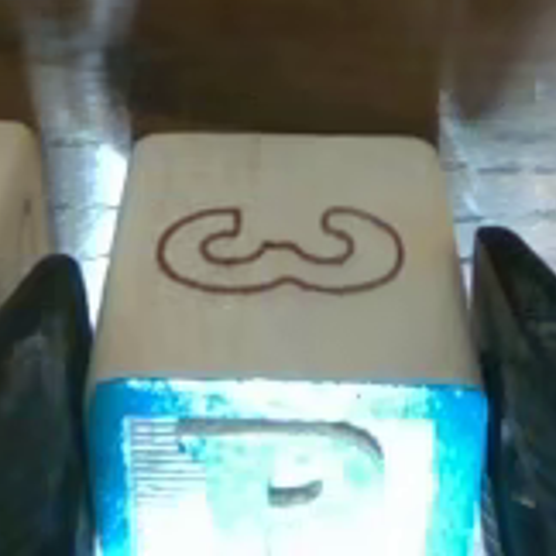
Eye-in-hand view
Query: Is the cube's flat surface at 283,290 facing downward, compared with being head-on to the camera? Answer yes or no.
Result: No
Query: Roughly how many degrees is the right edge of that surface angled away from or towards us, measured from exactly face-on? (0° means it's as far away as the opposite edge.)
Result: 3° away
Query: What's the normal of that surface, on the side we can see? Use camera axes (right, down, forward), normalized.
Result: [0.03, -0.74, -0.68]
